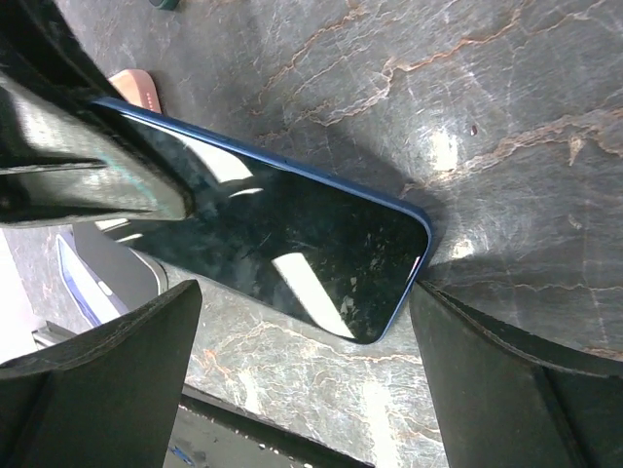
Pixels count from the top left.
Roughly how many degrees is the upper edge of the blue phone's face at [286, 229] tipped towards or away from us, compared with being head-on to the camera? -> 33 degrees towards us
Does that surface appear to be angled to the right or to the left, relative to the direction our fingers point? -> to the left
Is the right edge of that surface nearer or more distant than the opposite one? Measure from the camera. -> nearer
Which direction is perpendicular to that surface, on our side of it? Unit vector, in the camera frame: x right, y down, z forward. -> [-0.31, 0.51, -0.80]
